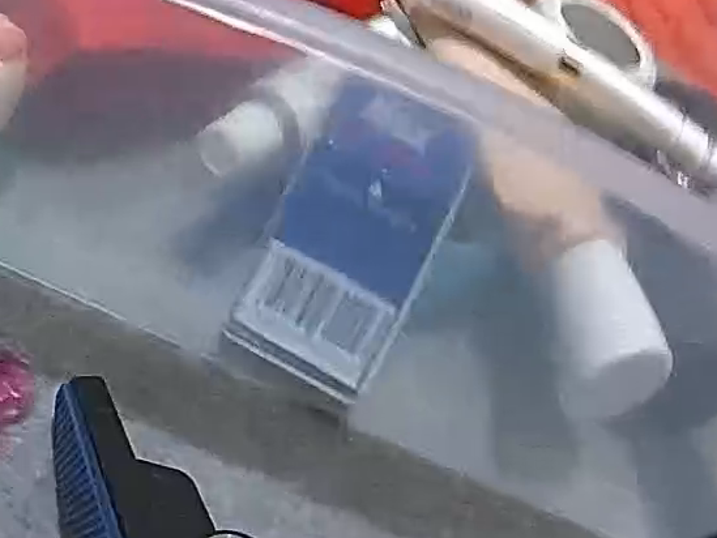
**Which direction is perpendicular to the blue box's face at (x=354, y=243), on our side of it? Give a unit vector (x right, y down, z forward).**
x=-0.21, y=0.77, z=-0.61

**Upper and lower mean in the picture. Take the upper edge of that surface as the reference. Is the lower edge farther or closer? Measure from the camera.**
farther

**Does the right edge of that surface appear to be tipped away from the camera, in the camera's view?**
no

